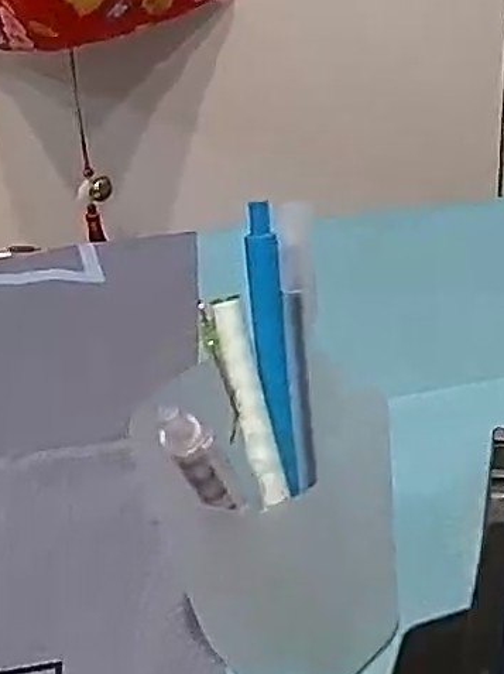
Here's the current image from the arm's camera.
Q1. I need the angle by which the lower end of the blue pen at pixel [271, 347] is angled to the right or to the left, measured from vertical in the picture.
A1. 7 deg right

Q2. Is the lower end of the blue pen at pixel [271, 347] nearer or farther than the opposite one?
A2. farther

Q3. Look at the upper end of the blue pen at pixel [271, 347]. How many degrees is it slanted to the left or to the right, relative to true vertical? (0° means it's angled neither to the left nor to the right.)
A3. 1 deg right

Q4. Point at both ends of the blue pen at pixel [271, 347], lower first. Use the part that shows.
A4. [292, 492] and [256, 202]

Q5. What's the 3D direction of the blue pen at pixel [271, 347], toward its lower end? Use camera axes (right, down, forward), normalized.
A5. x=0.13, y=0.98, z=0.13

